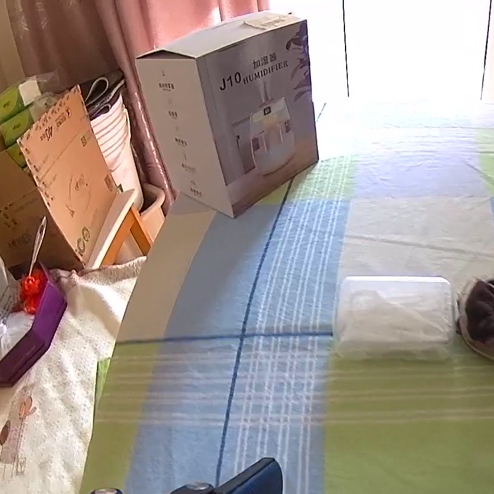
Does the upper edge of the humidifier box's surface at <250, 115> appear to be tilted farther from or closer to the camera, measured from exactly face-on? closer
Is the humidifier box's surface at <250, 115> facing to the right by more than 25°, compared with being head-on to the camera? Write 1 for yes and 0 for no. 1
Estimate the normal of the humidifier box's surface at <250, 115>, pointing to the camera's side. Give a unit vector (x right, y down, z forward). (0.63, 0.36, -0.68)
